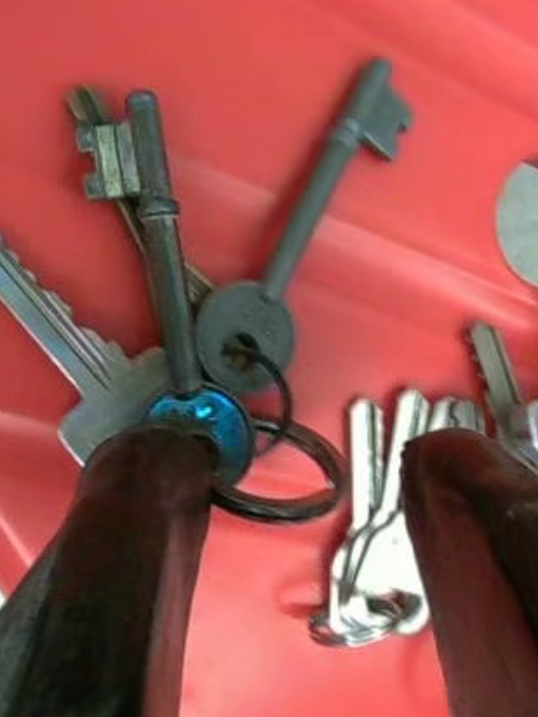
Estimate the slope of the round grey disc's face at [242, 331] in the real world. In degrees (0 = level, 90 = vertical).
5 degrees

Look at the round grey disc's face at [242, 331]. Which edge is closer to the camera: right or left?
left

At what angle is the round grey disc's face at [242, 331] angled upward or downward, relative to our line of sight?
4 degrees down

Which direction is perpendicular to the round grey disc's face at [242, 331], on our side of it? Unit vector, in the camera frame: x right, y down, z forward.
(0.39, 0.11, -0.91)

